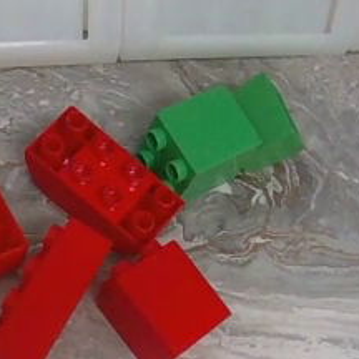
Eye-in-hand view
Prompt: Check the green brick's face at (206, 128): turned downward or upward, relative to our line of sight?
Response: Up.

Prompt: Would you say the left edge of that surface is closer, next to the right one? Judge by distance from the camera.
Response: Yes.

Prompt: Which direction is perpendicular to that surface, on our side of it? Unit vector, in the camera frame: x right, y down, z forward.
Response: [0.32, -0.49, -0.81]

